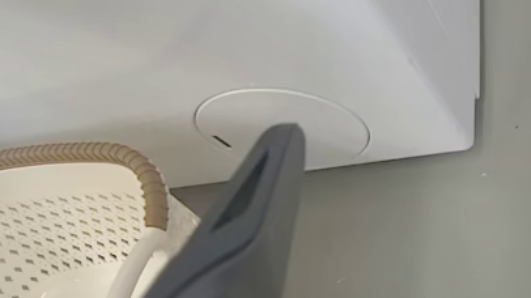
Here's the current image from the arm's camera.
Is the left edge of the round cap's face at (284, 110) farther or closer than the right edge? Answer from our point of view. farther
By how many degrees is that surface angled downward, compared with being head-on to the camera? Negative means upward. 63
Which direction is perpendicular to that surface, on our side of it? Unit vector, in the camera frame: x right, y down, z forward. [-0.15, 0.91, -0.40]
